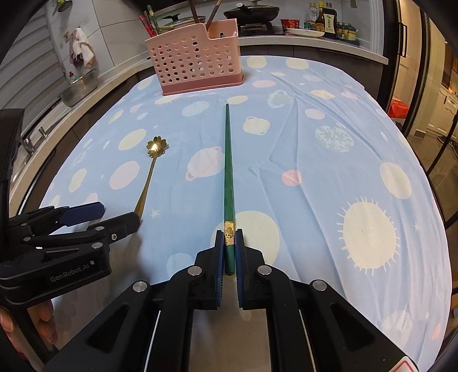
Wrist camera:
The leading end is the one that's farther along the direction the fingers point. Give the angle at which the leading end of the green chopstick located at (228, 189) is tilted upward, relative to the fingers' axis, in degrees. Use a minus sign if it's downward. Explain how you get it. Ends: upper (227, 104); lower (230, 275)
Axis, lower to upper (right, down, forward): x=-0.01, y=-0.77, z=0.64
Fingers: x=0.00, y=-0.22, z=0.98
Result: 37
